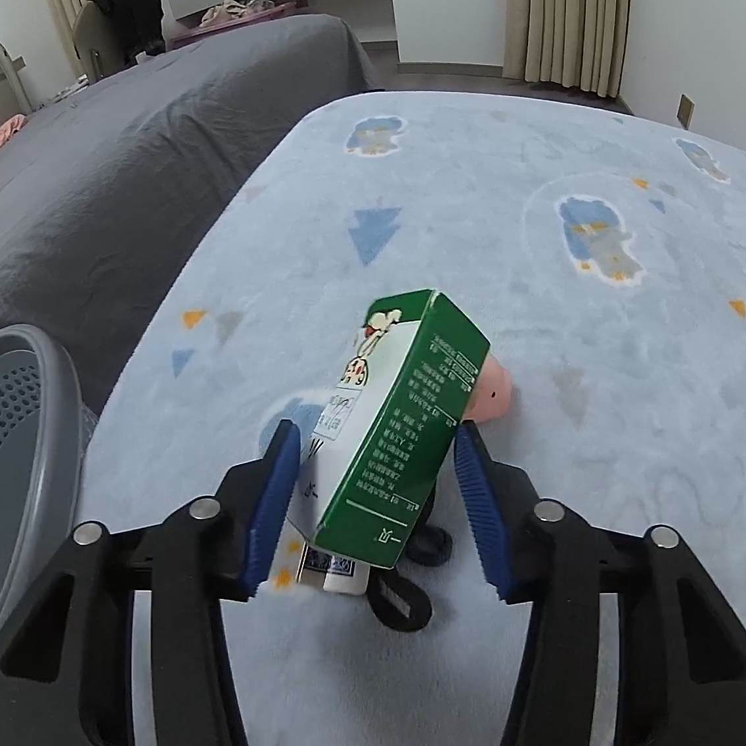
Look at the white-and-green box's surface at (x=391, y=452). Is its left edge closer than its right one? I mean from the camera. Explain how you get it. Normal (right, down, forward): x=0.48, y=0.08, z=-0.87
Result: Yep
